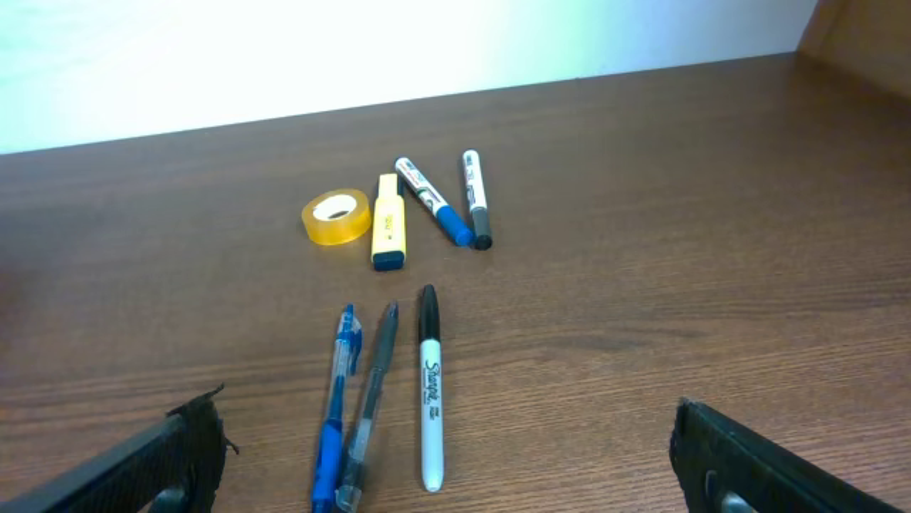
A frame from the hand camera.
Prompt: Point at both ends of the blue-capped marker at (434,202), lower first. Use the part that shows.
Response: (469,243) and (398,159)

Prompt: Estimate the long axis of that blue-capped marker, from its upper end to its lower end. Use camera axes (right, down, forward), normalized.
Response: (0.46, 0.59, -0.66)

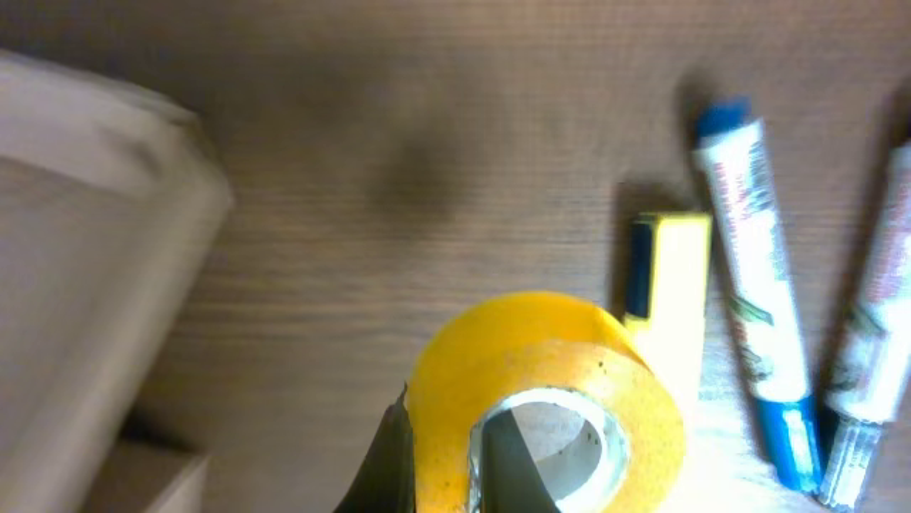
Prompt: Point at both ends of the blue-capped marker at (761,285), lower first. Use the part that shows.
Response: (797,490) and (729,101)

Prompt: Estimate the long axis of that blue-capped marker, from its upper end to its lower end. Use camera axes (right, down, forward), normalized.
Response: (0.30, 0.93, 0.21)

